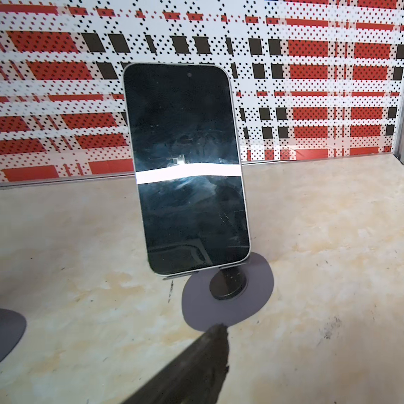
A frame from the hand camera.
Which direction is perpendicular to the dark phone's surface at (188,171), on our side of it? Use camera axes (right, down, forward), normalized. (-0.22, -0.01, -0.98)
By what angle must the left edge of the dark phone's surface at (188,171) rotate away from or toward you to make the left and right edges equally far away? Turn it 15 degrees toward me.
